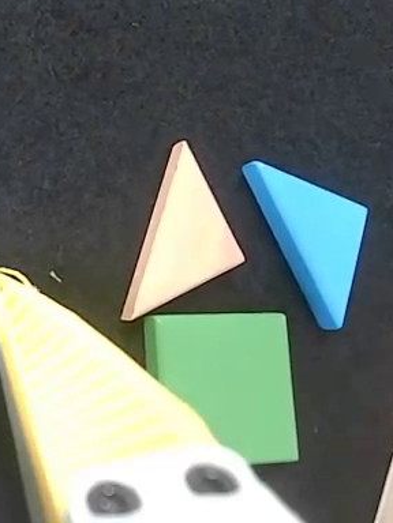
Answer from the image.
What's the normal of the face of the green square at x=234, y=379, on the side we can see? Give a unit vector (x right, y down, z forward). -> [0.43, -0.07, -0.90]
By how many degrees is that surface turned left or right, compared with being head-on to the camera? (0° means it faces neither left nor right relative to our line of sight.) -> right by 28°
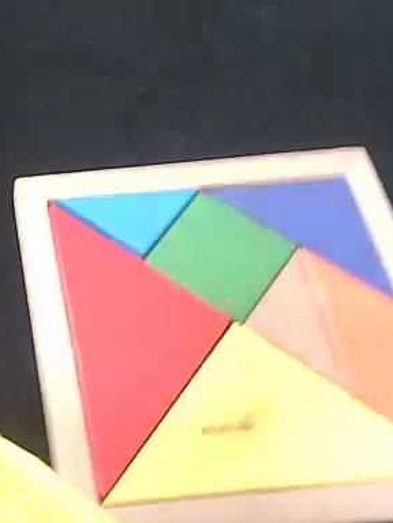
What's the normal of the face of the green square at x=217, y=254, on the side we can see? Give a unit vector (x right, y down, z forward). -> [0.27, -0.47, -0.84]
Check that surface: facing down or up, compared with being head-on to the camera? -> up
